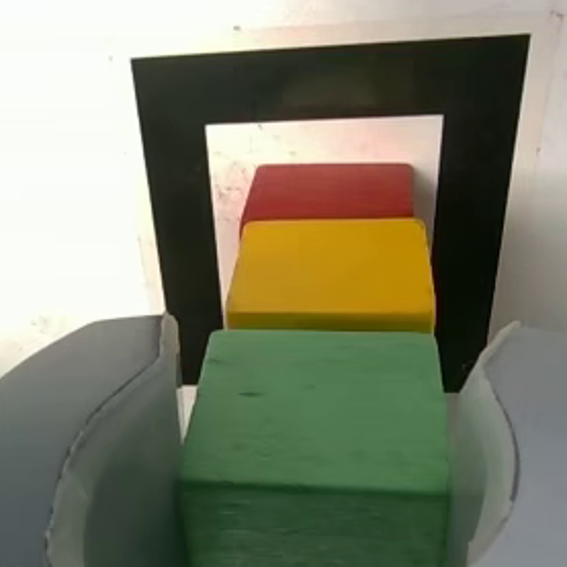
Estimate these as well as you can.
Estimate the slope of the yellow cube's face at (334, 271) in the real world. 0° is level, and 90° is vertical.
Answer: 88 degrees
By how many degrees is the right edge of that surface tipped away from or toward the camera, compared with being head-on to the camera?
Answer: 1 degree toward
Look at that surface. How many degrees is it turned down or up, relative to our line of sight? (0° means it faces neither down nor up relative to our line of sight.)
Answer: 59 degrees up
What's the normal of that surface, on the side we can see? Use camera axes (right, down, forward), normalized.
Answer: x=-0.05, y=-0.85, z=-0.53
